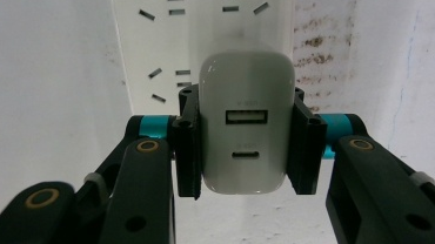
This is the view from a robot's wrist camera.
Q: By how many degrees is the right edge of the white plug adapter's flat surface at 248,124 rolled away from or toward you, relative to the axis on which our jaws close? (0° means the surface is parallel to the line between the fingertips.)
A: Toward me by 2 degrees
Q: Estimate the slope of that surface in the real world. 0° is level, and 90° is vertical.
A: 7 degrees
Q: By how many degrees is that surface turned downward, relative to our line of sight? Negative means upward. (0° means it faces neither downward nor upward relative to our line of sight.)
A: 20
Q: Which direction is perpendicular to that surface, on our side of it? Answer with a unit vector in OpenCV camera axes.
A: [-0.01, 0.32, -0.95]
